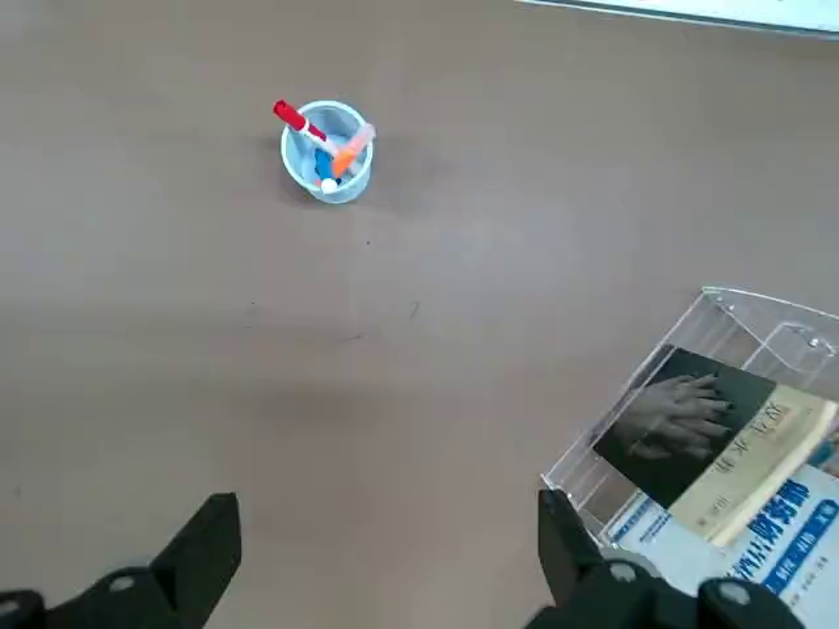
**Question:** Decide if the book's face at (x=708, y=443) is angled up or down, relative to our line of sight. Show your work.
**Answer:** Normal (right, down, forward): x=-0.73, y=-0.63, z=-0.25
Result: Up

